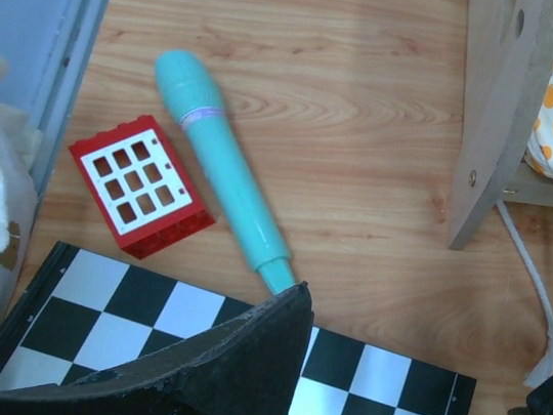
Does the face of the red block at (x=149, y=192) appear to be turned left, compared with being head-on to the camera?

Yes

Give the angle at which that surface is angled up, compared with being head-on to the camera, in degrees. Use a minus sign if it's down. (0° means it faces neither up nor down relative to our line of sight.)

25

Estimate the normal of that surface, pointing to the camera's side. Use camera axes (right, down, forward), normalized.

x=-0.17, y=-0.37, z=-0.91

